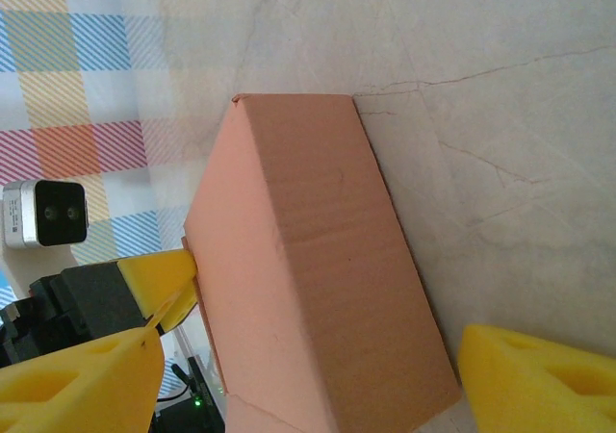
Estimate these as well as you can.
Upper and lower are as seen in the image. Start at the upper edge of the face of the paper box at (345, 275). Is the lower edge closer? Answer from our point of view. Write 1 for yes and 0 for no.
1

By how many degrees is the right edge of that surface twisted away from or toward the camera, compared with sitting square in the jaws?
Away by 22°.

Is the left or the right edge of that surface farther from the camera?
Right.

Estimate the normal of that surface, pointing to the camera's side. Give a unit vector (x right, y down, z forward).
(0.37, -0.30, -0.88)

